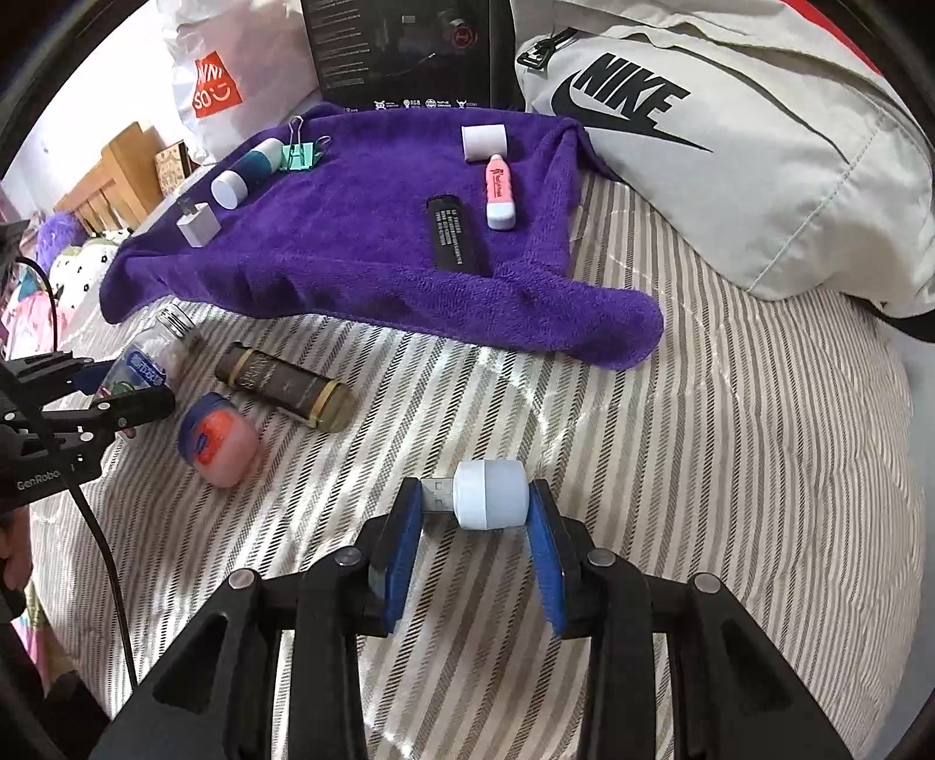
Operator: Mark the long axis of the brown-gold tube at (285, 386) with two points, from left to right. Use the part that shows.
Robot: (221, 354) and (350, 417)
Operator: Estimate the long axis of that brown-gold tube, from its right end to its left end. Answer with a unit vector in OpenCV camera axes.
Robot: [-0.92, -0.33, 0.21]
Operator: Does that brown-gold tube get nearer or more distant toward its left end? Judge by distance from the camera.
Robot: more distant
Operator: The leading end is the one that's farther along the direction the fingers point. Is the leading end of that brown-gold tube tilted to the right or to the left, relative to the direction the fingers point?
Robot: left
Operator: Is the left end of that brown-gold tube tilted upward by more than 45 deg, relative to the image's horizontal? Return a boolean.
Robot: false
